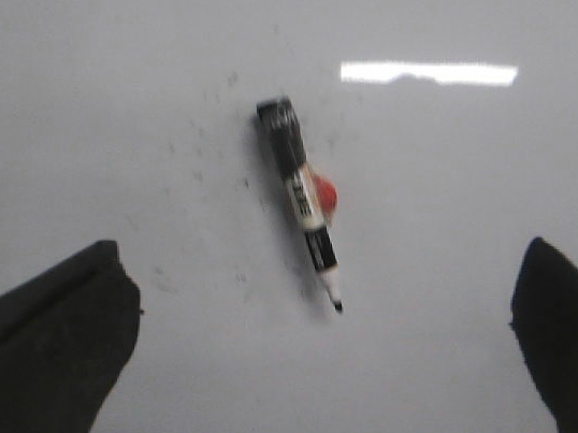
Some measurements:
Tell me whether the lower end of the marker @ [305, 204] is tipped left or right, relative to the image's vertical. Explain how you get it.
Ends: lower [340, 312]; upper [271, 99]
Result: right
